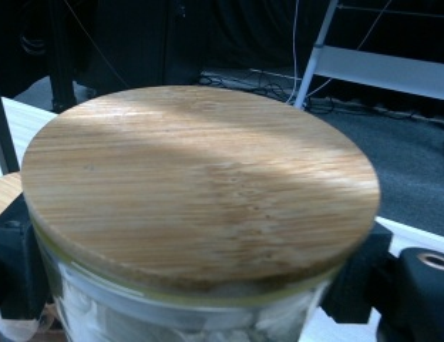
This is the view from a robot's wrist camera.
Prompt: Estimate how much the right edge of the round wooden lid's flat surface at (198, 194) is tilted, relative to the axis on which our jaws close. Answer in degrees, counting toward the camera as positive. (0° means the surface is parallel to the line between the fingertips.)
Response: -1

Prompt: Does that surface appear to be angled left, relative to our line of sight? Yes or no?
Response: No.

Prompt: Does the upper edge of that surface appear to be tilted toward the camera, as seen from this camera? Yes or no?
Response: No.

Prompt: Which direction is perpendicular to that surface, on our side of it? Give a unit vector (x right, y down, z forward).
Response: x=0.17, y=-0.77, z=-0.61

